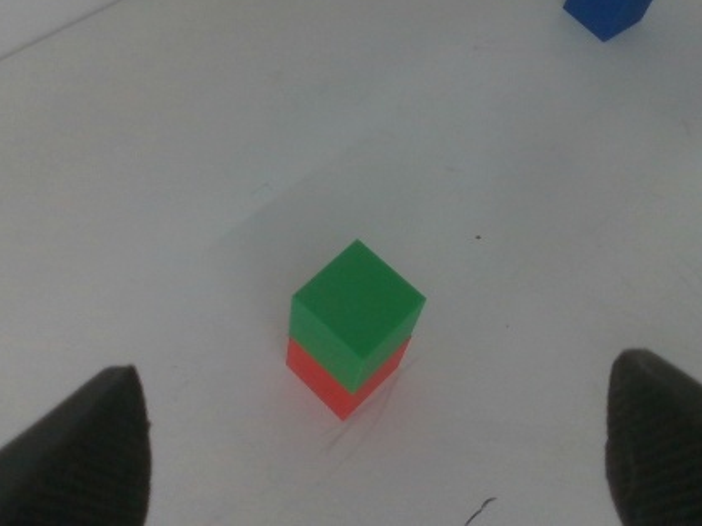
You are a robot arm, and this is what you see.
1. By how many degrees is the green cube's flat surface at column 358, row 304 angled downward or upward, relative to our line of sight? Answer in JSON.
{"direction": "up", "degrees": 16}
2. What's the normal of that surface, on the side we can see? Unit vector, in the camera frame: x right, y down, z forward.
x=0.09, y=-0.33, z=-0.94
